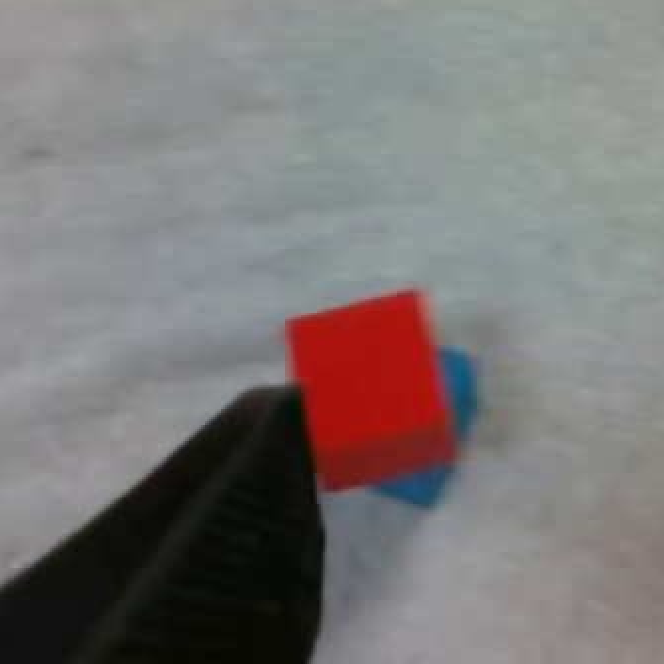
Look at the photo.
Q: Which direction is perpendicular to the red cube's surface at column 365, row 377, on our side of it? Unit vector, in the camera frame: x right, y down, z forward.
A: (-0.15, -0.40, -0.90)
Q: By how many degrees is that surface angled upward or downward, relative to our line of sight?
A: 22 degrees upward
